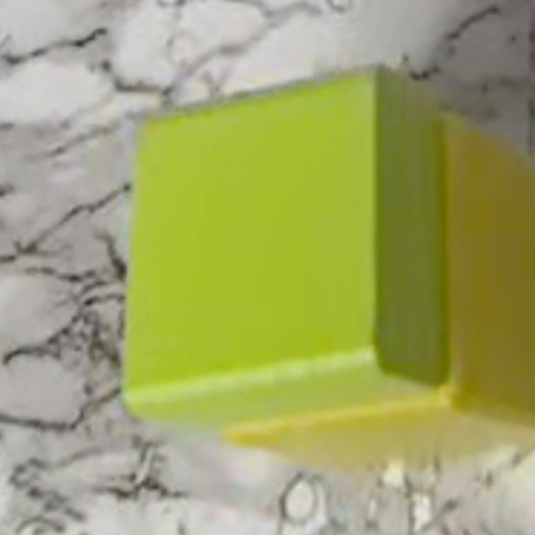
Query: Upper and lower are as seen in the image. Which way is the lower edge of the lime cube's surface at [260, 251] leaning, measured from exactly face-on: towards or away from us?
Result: Towards us
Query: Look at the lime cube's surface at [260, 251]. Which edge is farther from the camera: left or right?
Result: The left edge
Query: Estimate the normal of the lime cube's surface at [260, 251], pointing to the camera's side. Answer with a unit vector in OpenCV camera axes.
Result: x=-0.53, y=-0.19, z=-0.83
